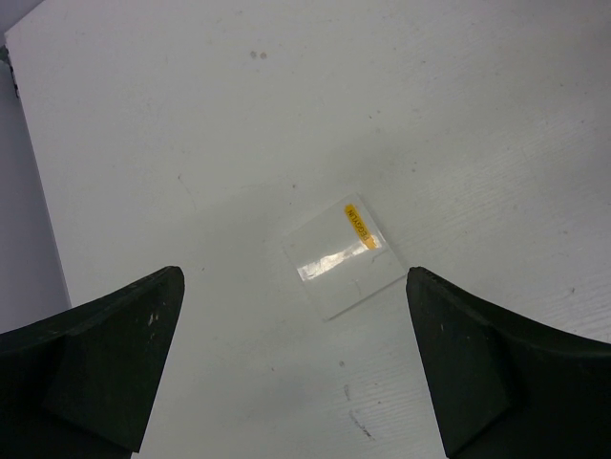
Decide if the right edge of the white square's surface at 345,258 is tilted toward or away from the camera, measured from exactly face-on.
toward
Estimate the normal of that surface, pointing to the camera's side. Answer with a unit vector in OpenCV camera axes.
x=-0.35, y=-0.11, z=-0.93
